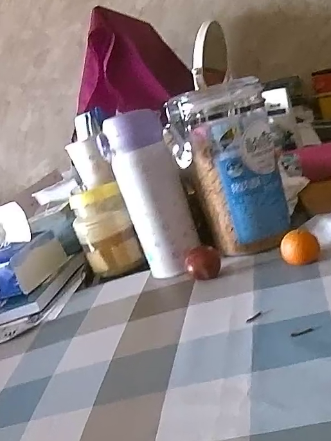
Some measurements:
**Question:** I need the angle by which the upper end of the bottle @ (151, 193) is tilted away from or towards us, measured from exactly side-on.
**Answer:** 8 deg towards us

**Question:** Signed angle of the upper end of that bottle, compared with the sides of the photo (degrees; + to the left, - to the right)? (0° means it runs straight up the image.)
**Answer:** 18

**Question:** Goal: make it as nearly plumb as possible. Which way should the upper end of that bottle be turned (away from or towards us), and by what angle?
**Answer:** turn it 3 deg towards us

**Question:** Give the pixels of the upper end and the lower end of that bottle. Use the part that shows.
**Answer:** (125, 112) and (179, 274)

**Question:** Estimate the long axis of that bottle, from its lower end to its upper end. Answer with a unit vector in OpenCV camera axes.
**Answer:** x=-0.31, y=-0.93, z=-0.20

